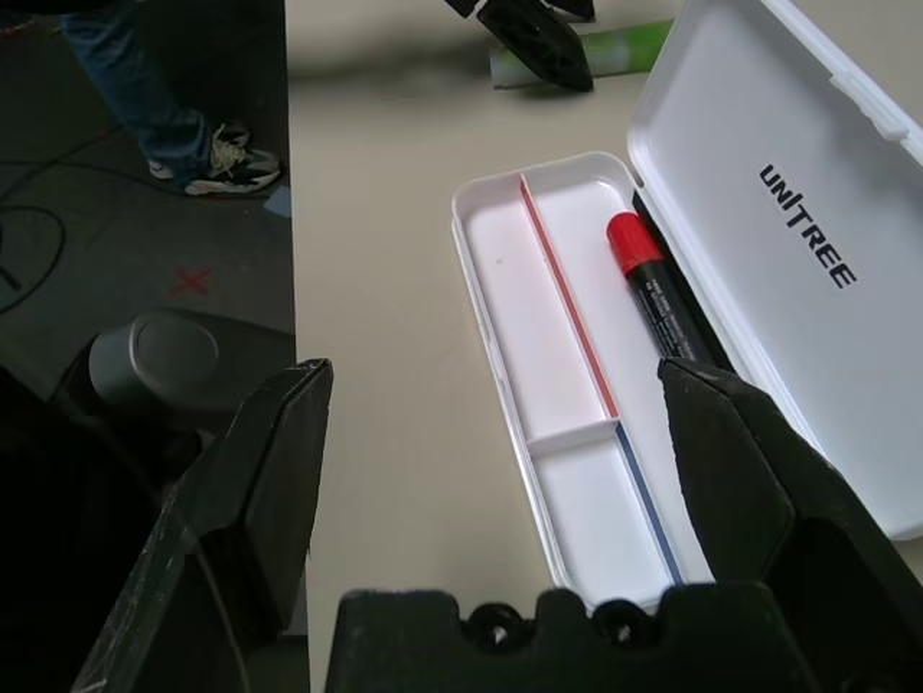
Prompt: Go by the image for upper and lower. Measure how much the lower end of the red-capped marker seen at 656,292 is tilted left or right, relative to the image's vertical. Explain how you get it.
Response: Ends: lower 694,371; upper 618,214
Result: Right by 26°

